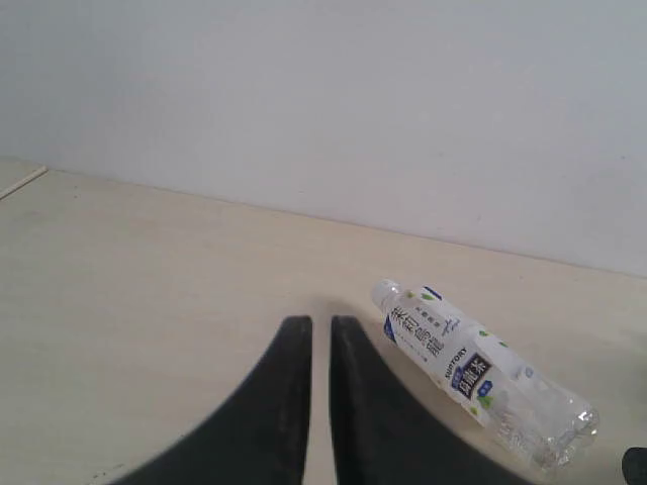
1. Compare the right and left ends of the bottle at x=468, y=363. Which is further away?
the left end
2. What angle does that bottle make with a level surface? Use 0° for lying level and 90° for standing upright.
1 degree
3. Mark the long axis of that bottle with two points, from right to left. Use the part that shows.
x=576, y=461 and x=378, y=282
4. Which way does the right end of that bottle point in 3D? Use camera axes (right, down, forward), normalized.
(0.53, 0.49, -0.70)
